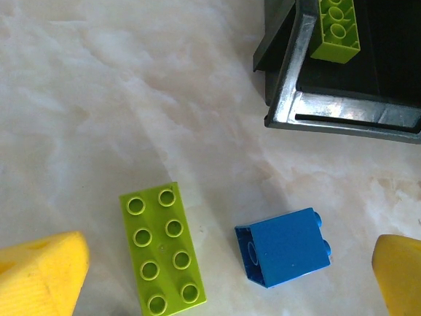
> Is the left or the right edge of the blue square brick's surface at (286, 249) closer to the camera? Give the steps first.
Normal (right, down, forward): (0.15, -0.27, -0.95)
Result: Left
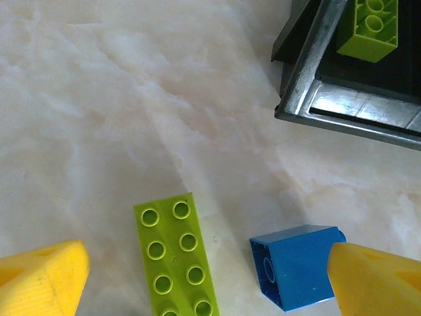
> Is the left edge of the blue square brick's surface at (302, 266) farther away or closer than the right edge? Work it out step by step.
Normal (right, down, forward): (0.12, -0.25, -0.96)
Result: Closer
